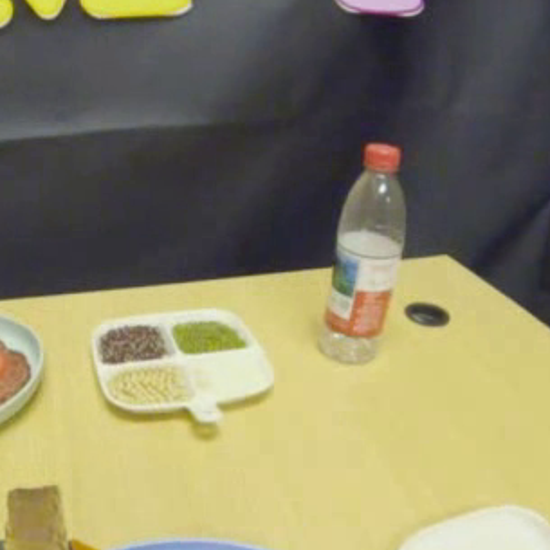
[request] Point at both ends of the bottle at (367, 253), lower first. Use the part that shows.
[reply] (347, 362) and (378, 143)
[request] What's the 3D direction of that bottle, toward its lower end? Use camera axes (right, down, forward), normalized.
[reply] [-0.09, 0.94, 0.31]
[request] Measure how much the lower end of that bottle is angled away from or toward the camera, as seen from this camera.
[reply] away by 15 deg
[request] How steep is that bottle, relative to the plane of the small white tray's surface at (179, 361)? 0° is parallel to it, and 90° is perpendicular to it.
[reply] 82 deg
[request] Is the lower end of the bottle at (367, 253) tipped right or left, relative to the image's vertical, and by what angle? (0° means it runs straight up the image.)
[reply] left by 8 deg
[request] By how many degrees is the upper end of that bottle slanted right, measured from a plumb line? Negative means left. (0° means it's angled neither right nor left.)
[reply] -1
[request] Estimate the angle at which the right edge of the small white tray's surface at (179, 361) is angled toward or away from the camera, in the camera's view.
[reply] away by 3 deg
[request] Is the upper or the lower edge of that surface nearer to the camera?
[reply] lower
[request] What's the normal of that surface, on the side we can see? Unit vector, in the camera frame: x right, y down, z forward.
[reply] [0.09, -0.89, -0.44]
